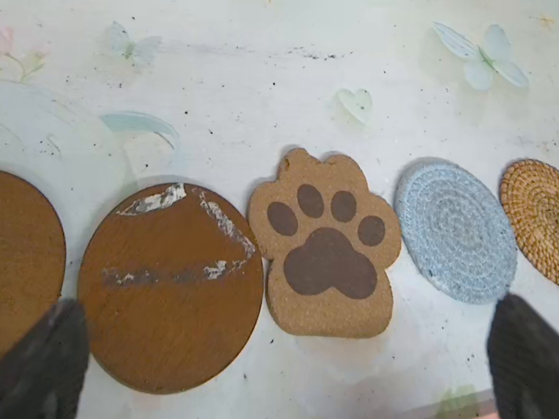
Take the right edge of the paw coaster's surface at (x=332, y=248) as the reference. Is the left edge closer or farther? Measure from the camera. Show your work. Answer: Normal (right, down, forward): x=0.31, y=-0.36, z=-0.88
Result: closer
